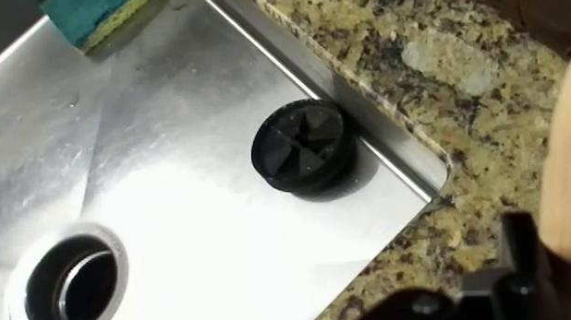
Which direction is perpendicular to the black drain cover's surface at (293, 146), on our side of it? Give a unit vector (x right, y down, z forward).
[-0.44, -0.44, -0.78]

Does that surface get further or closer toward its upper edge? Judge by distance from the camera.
further

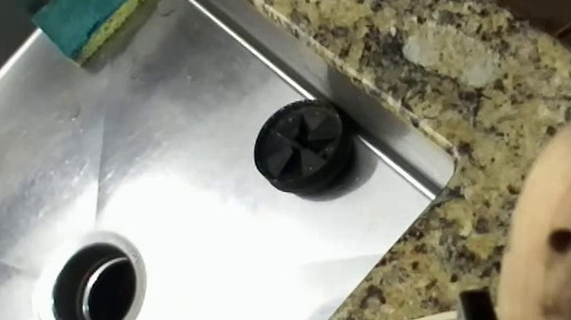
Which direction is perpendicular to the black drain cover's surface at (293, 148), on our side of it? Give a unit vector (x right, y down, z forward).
[-0.42, -0.44, -0.79]

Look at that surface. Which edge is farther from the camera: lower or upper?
upper

